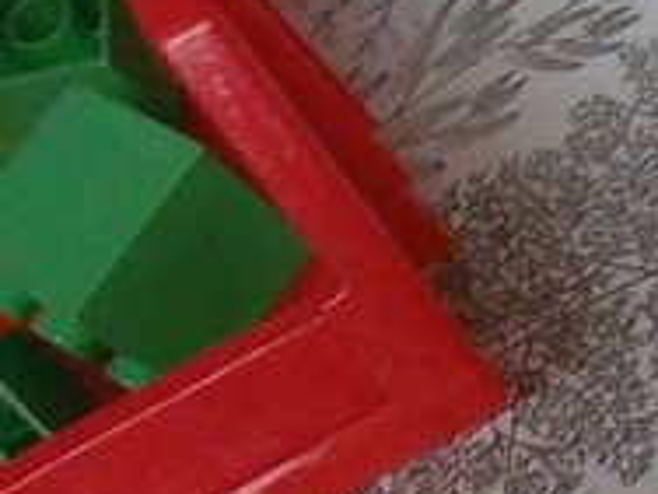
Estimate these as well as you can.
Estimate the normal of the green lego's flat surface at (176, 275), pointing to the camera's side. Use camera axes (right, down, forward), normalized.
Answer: [0.61, 0.30, -0.73]
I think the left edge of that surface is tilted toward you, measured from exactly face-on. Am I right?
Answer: Yes
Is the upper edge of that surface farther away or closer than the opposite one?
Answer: Closer
